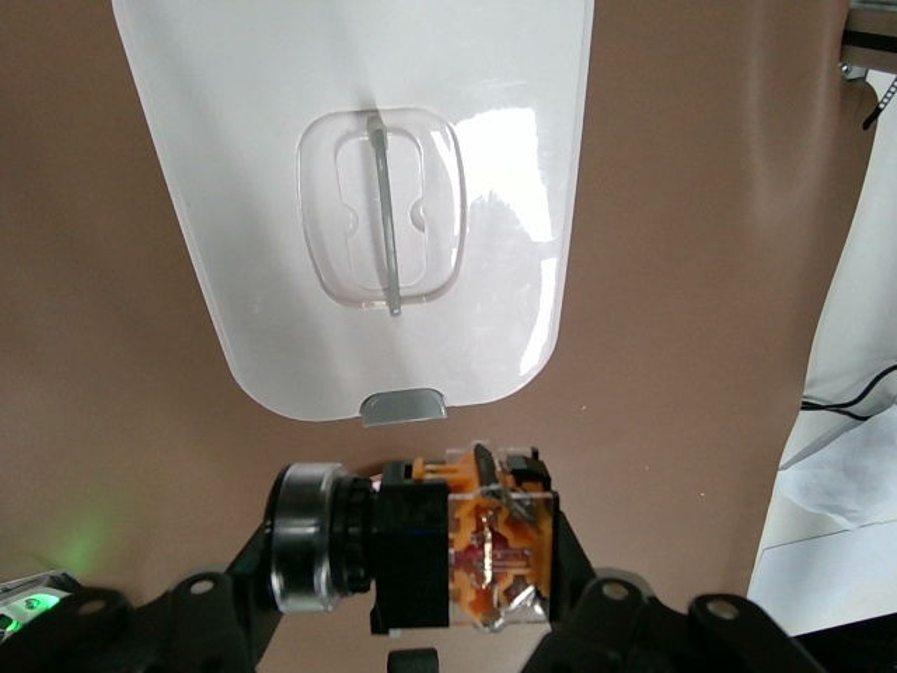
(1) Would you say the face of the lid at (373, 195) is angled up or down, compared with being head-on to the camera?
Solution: Down
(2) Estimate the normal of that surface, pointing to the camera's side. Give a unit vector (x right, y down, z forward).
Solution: [0.12, 0.58, -0.80]
